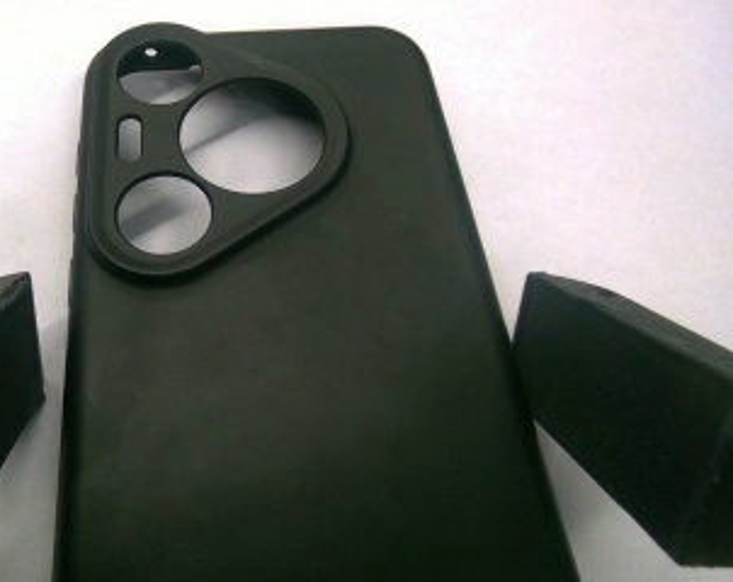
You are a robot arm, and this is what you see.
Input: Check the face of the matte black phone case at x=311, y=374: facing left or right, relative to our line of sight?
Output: Right.
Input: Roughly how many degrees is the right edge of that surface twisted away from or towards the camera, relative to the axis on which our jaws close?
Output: 0°.
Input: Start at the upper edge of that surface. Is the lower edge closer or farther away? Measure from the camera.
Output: Closer.
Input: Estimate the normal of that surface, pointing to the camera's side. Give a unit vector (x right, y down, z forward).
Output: (0.24, -0.42, -0.88)
